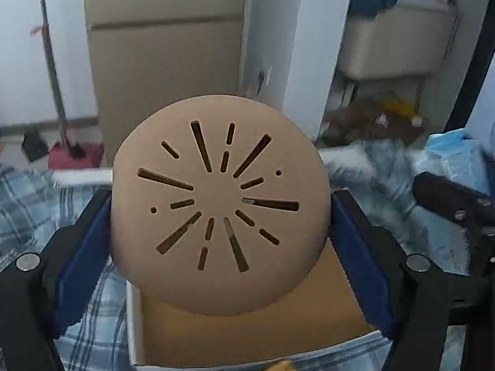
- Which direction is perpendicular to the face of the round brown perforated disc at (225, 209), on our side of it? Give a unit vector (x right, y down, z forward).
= (0.10, -0.29, -0.95)
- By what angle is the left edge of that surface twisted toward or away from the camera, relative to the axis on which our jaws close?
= 1 degree toward
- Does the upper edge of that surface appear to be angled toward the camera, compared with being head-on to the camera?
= no
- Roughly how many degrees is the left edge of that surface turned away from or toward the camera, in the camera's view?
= 2 degrees toward
